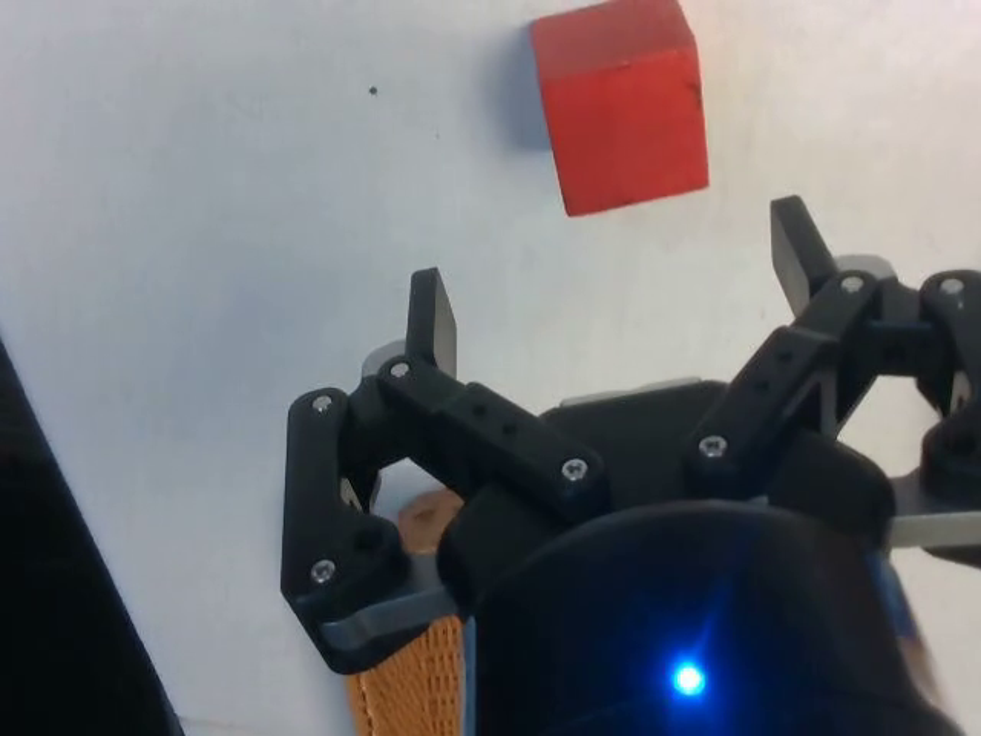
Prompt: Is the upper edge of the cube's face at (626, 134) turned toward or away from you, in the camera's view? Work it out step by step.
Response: Normal (right, down, forward): (0.03, 0.64, -0.77)
Result: toward

